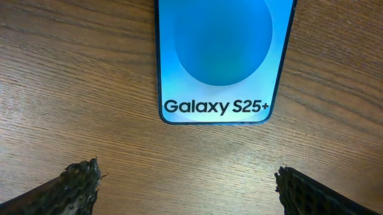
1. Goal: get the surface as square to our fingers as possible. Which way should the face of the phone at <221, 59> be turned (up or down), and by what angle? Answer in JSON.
{"turn": "down", "degrees": 3}
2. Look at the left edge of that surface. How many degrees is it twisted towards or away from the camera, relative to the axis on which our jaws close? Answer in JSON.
{"direction": "towards", "degrees": 3}
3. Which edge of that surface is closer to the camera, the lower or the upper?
Upper.
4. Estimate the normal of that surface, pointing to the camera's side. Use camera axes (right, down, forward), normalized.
[0.05, 0.40, -0.92]
